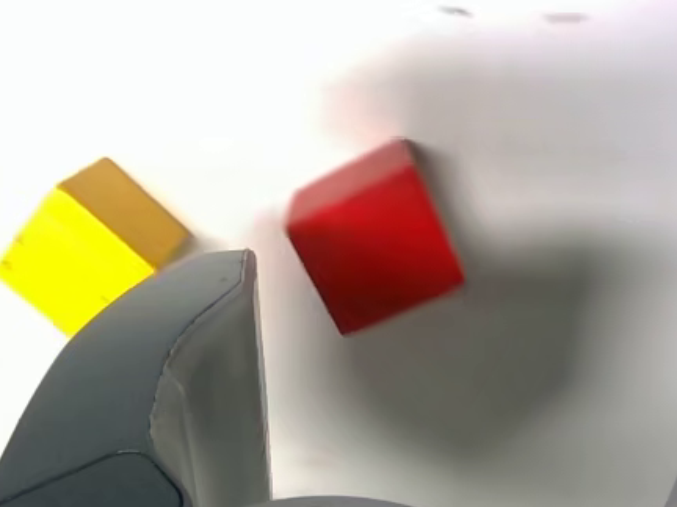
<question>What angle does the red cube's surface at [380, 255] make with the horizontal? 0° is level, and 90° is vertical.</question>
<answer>4°</answer>
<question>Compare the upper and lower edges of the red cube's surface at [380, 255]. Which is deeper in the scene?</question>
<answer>the lower edge</answer>
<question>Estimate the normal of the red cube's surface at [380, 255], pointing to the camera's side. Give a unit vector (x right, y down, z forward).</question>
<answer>(0.01, 0.28, -0.96)</answer>
